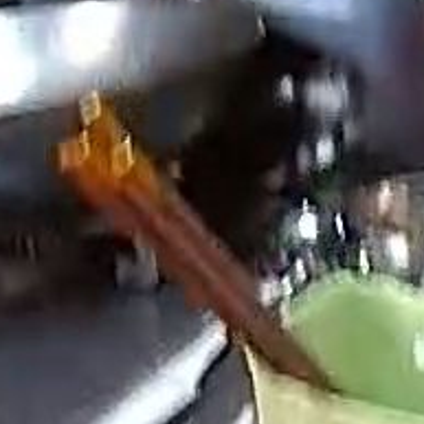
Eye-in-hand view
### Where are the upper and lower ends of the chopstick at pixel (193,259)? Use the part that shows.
(67,119) and (323,397)

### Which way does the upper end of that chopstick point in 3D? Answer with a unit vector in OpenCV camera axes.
x=-0.56, y=-0.63, z=-0.54

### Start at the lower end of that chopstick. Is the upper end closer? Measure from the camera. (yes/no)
Yes.

